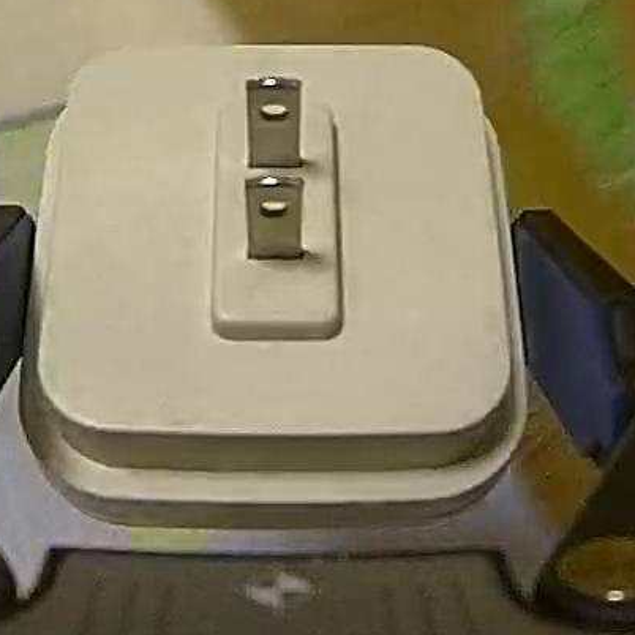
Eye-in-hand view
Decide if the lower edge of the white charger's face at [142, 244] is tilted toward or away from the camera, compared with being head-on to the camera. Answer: toward
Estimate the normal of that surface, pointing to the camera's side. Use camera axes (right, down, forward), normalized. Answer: [0.01, -0.47, -0.88]
